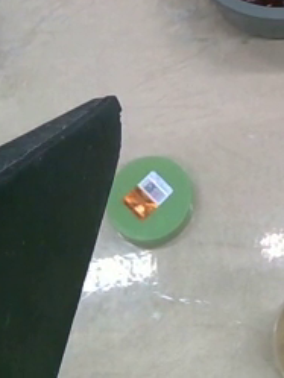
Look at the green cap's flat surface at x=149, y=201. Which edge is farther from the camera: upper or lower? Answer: Upper.
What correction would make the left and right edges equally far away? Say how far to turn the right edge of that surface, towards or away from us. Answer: Turn it away from us by 8°.
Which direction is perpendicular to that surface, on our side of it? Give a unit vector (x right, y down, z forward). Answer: x=-0.14, y=-0.23, z=-0.96
